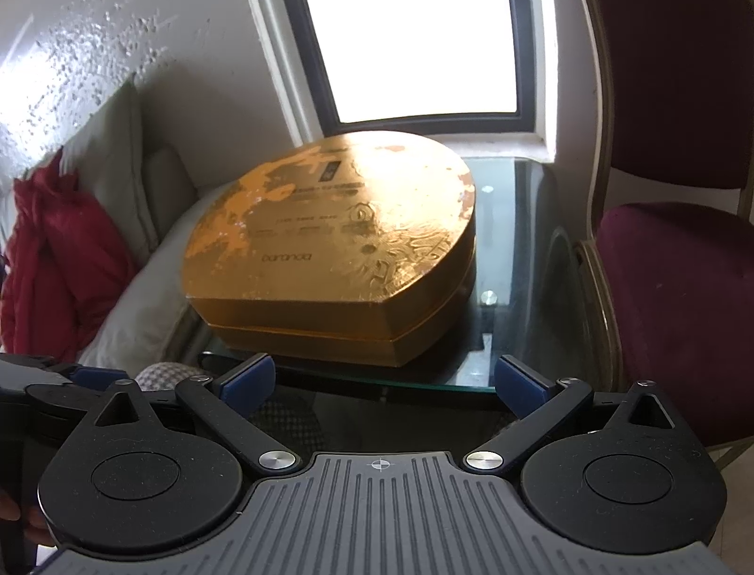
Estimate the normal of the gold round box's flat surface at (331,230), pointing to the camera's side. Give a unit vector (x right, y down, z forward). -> x=-0.22, y=-0.62, z=-0.75
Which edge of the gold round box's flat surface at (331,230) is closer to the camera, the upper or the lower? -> Lower.
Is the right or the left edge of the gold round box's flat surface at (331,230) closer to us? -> Right.
